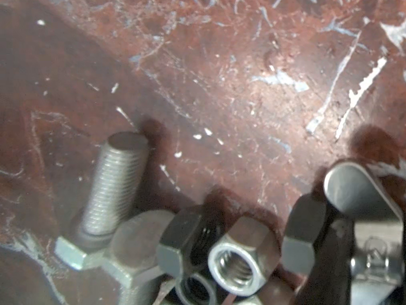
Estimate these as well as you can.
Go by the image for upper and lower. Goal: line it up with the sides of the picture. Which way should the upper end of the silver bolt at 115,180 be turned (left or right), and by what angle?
turn it 17 degrees left
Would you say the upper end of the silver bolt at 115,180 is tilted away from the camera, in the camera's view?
no
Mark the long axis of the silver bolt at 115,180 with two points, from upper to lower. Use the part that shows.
130,132 and 98,235
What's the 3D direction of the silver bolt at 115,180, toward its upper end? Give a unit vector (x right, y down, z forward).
x=0.22, y=-0.79, z=-0.57
